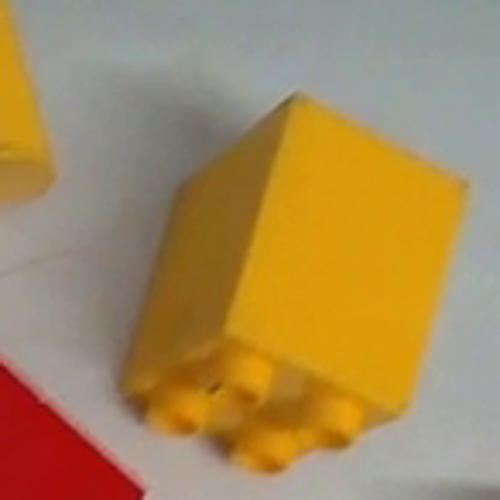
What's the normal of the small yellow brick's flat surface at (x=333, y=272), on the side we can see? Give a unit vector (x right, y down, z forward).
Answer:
[0.53, -0.34, -0.78]
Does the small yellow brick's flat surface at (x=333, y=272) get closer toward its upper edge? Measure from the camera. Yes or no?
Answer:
no
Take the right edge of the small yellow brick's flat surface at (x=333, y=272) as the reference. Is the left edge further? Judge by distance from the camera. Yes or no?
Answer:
no
